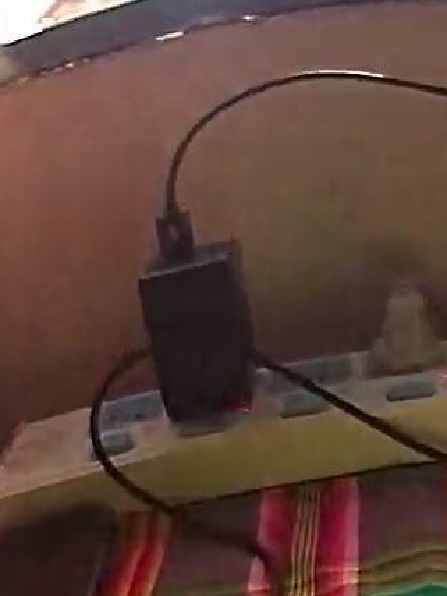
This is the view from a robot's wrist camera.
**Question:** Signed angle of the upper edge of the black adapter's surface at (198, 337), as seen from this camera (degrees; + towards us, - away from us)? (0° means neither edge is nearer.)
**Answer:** 18

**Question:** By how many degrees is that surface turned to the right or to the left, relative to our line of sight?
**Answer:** 0 deg

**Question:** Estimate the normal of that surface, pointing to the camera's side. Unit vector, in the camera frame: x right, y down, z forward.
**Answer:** (0.02, 0.27, -0.96)

